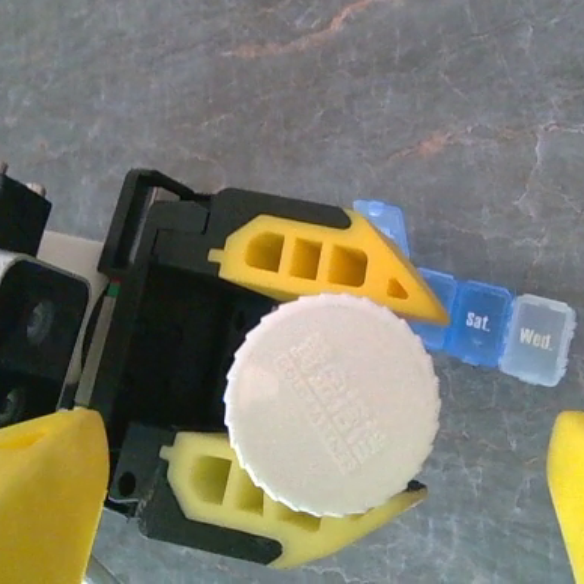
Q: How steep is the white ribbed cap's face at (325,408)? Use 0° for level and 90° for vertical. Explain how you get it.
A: Normal (right, down, forward): [-0.04, -0.07, -1.00]
Up: [-0.55, -0.04, -0.84]
Result: 31 degrees
